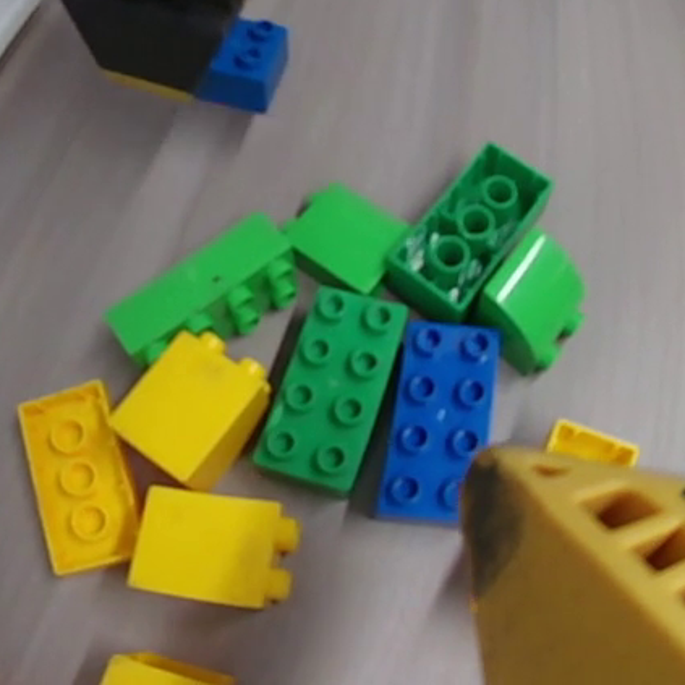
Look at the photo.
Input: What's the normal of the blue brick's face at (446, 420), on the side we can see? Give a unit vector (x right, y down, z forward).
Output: x=-0.01, y=-0.36, z=-0.93
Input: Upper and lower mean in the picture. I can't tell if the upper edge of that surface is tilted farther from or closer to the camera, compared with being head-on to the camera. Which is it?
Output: Farther
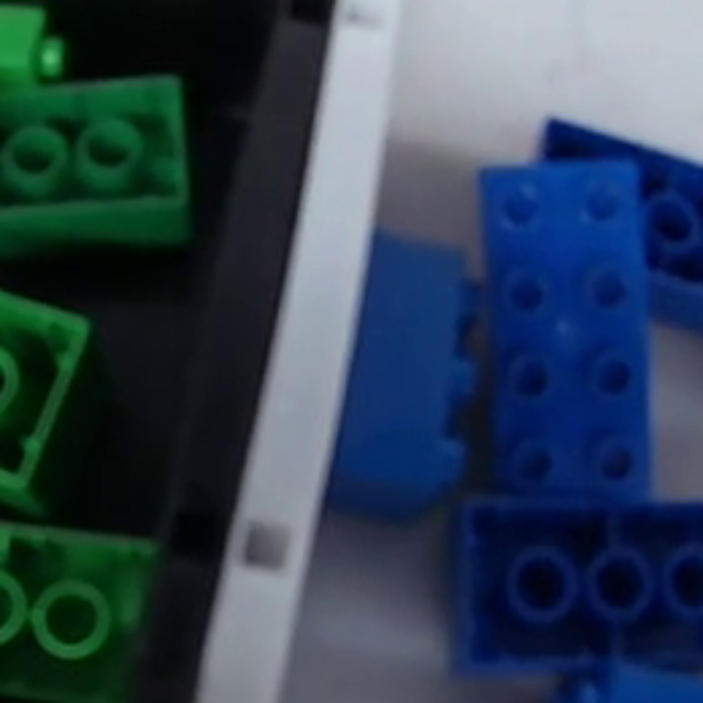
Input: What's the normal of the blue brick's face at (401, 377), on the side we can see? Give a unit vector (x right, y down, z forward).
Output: x=0.10, y=-0.30, z=-0.95
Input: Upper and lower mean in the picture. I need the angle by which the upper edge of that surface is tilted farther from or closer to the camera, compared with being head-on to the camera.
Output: 16° farther
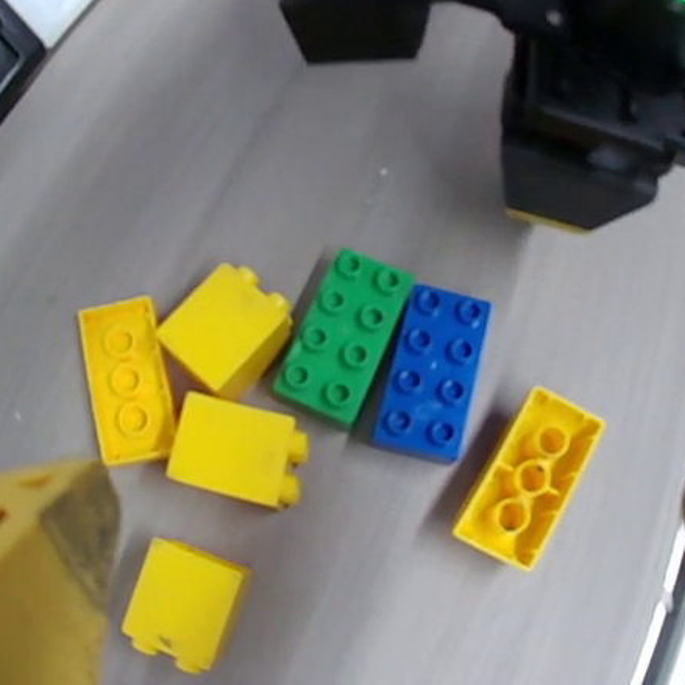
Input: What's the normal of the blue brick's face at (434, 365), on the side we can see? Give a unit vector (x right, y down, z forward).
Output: x=-0.01, y=-0.31, z=-0.95
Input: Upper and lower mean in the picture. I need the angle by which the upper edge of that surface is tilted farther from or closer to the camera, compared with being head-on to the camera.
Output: 16° farther
